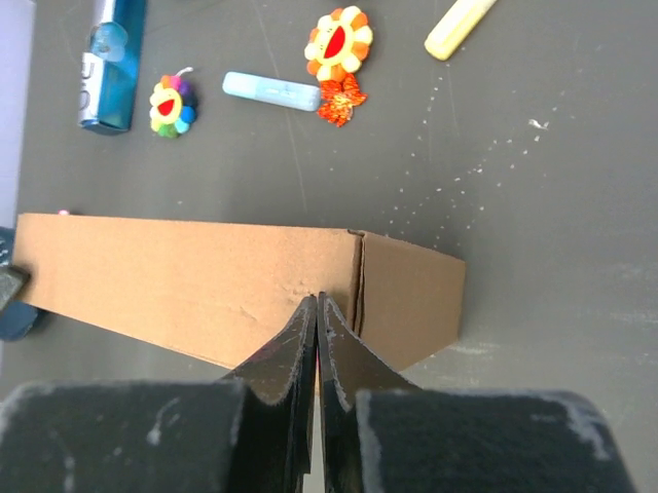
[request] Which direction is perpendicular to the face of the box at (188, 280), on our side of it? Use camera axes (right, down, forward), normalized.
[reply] (-0.49, -0.12, -0.86)
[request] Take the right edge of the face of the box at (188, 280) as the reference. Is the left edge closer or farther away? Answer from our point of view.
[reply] Farther away.
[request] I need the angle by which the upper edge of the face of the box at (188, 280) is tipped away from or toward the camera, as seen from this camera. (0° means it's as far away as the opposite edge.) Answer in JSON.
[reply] {"direction": "away", "degrees": 5}
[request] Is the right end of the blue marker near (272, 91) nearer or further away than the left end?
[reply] Nearer.
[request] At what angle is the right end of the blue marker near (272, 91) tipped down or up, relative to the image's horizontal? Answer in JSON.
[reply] {"direction": "down", "degrees": 10}
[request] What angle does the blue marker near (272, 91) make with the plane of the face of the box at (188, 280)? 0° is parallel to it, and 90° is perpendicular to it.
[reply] 4 degrees.
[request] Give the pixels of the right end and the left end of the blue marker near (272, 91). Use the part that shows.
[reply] (320, 100) and (222, 82)
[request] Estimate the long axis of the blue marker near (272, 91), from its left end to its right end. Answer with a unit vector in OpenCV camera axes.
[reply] (0.83, 0.32, -0.45)
